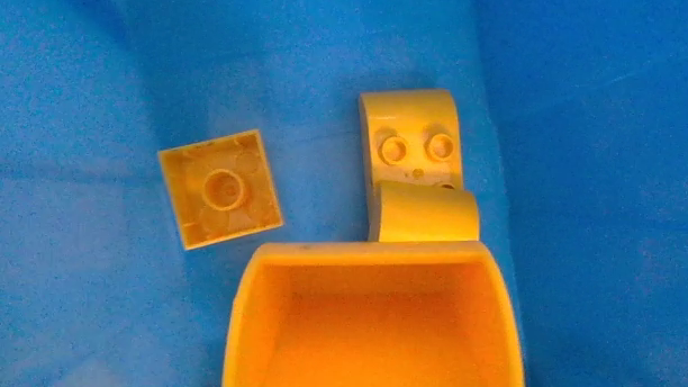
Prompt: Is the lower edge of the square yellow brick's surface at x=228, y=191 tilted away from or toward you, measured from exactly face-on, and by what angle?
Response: 5° toward

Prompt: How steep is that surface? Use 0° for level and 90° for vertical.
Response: 5°

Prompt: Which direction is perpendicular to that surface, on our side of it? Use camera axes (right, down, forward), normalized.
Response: x=0.16, y=-0.08, z=-0.98

